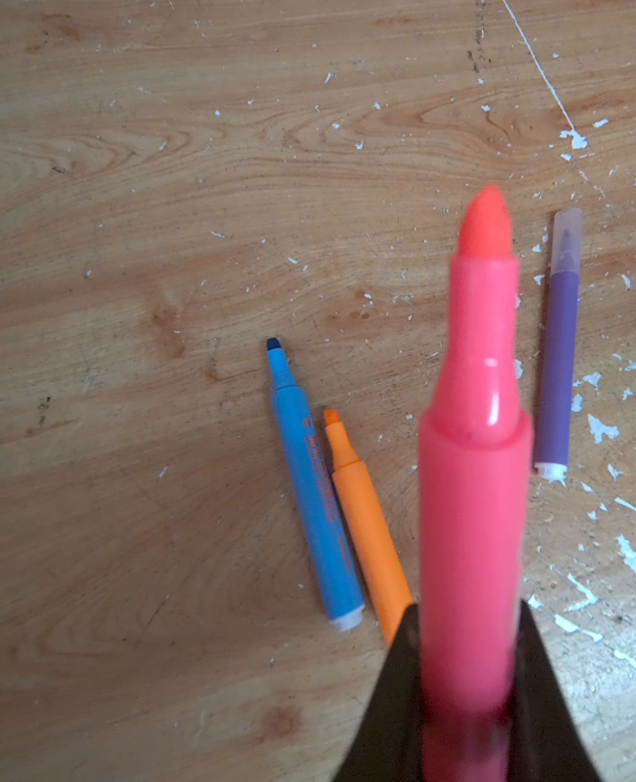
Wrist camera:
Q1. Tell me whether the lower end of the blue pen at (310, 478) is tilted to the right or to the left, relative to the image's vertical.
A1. Right

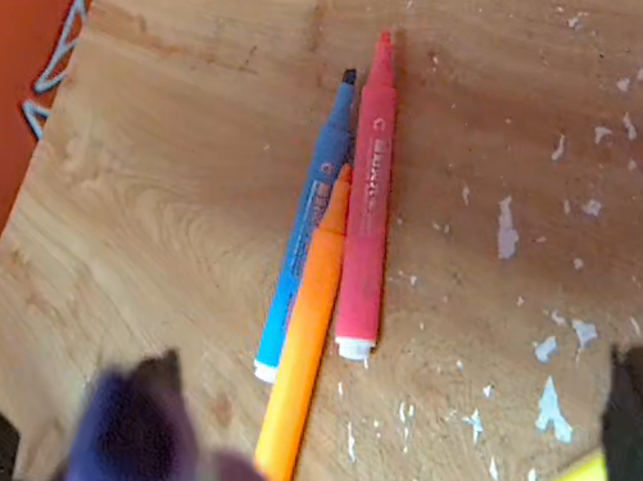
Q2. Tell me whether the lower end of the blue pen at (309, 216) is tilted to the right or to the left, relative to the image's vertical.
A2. Left

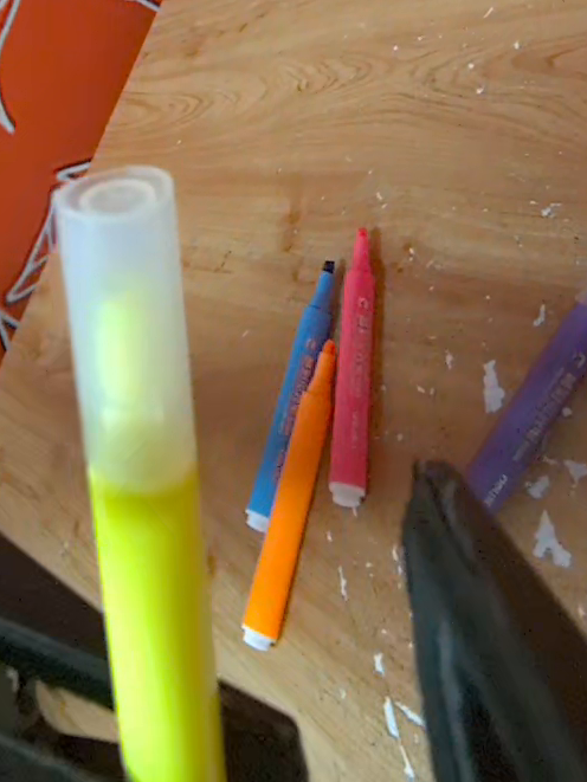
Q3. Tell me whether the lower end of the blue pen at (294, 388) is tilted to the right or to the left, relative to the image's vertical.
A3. Left

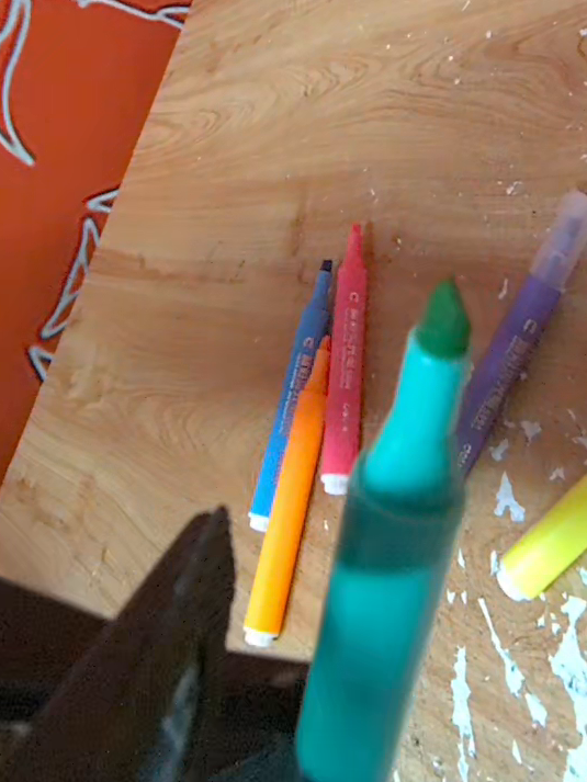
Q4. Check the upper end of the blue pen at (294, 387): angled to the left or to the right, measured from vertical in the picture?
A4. Right

